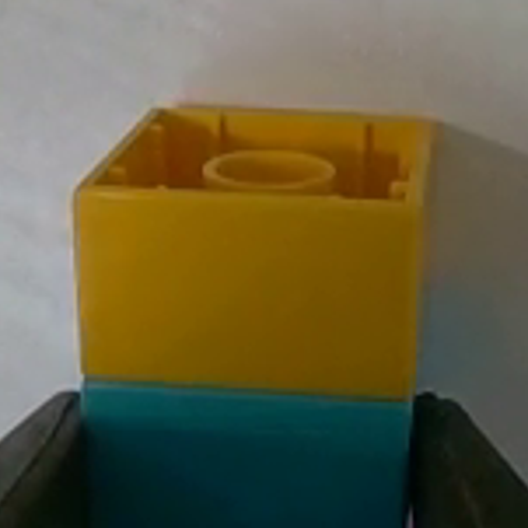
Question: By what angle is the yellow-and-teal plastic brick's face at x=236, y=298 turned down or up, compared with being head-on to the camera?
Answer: down by 23°

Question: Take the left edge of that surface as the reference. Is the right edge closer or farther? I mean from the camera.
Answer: closer

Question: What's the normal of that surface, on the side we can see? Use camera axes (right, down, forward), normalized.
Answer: x=-0.17, y=0.36, z=-0.92

